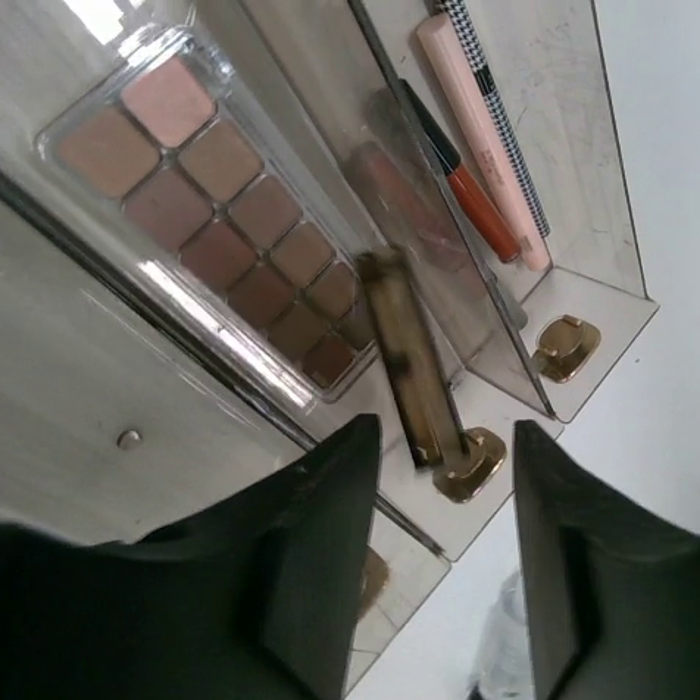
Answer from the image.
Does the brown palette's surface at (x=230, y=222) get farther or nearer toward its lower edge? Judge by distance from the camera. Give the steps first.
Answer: Normal (right, down, forward): (0.55, 0.39, -0.74)
Result: farther
